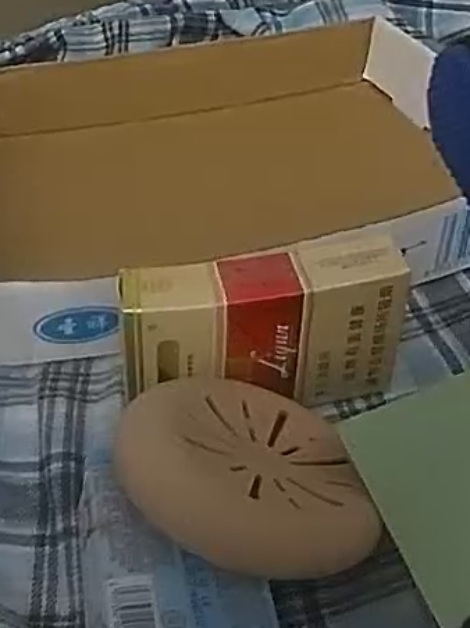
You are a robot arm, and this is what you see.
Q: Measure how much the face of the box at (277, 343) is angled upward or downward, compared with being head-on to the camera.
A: Down by 43°
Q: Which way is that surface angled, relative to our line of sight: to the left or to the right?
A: Right
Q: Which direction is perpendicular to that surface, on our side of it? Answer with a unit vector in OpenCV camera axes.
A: (0.19, 0.64, -0.74)
